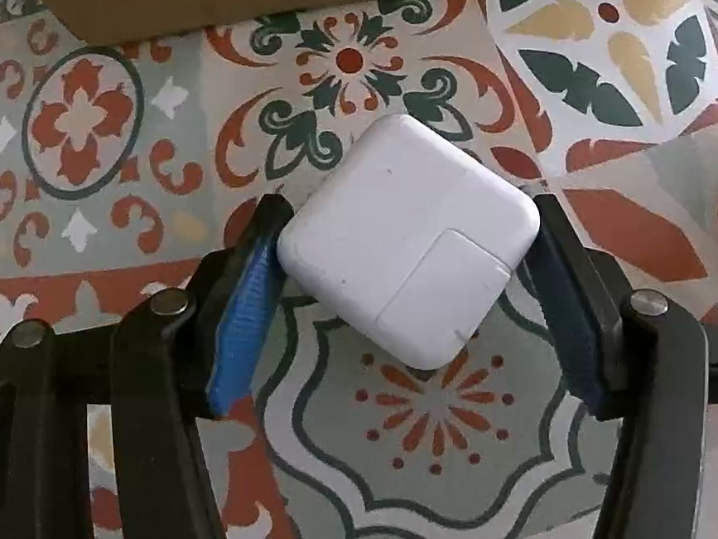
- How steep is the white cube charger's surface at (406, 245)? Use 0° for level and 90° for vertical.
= 2 deg
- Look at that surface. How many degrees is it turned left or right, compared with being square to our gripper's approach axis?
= 5 deg right
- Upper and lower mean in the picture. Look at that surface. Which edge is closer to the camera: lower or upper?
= the lower edge
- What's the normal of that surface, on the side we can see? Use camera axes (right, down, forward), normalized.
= (-0.01, -0.12, -0.99)
